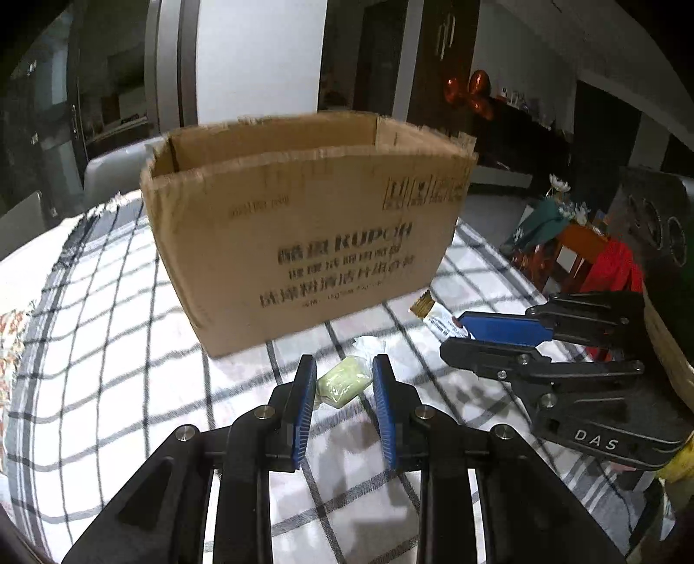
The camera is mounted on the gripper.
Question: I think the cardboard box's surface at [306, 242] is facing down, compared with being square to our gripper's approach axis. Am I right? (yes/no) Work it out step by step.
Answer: Normal (right, down, forward): [0.46, 0.66, -0.60]
Fingers: [-0.02, -0.22, 0.98]
Result: Yes.

